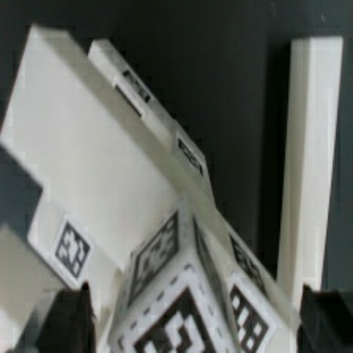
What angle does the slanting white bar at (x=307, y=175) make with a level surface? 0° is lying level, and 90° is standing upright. 1 degree
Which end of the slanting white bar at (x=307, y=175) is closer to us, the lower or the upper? Upper
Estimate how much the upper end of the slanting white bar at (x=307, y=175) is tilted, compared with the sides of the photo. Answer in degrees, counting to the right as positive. 5
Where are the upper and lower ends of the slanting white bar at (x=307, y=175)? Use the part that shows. (x=318, y=38) and (x=296, y=308)
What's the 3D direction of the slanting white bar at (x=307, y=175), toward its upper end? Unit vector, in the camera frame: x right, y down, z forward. (0.01, -0.97, -0.25)
